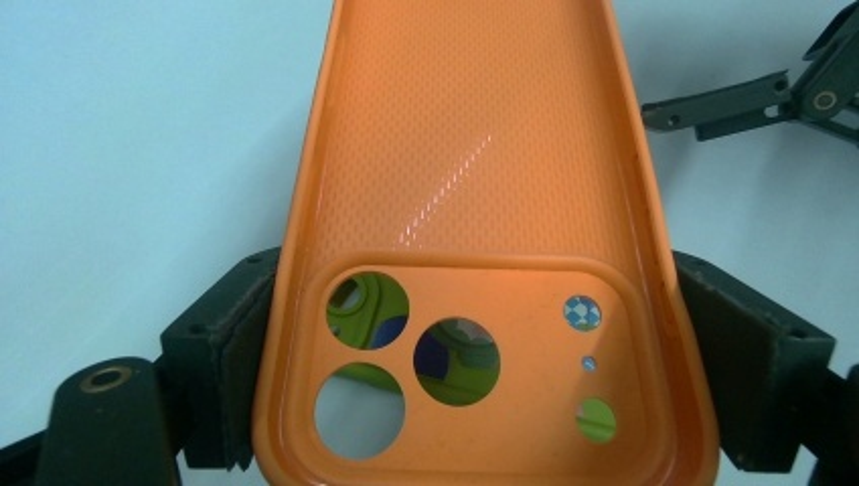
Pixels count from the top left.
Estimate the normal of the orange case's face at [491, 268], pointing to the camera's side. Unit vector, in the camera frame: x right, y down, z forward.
[0.02, -0.44, -0.90]
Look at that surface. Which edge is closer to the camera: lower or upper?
The lower edge.
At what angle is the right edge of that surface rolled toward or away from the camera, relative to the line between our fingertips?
1° away from the camera.
